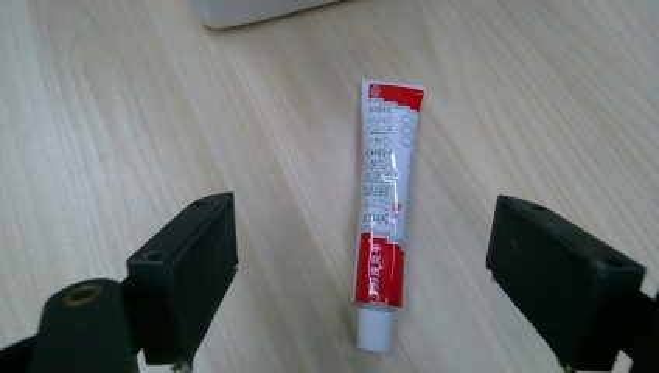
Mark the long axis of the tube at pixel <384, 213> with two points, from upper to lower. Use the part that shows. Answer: <396, 82> and <371, 350>
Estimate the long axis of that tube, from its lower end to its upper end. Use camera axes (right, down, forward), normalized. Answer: [0.14, -0.93, 0.34]
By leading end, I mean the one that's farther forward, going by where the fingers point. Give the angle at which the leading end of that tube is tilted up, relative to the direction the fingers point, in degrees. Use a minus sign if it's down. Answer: 52
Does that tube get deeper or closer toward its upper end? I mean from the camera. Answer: deeper
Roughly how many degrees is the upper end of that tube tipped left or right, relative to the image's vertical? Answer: right by 5 degrees
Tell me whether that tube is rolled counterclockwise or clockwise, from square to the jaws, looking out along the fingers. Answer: clockwise
